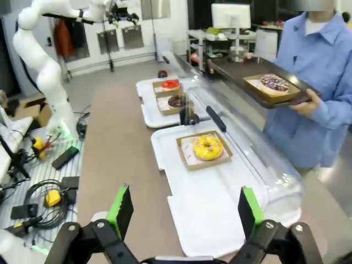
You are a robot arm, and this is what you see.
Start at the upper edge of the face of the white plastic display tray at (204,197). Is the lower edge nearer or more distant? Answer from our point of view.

Nearer.

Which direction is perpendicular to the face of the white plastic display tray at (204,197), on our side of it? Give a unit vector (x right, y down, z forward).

(-0.08, -0.79, -0.61)

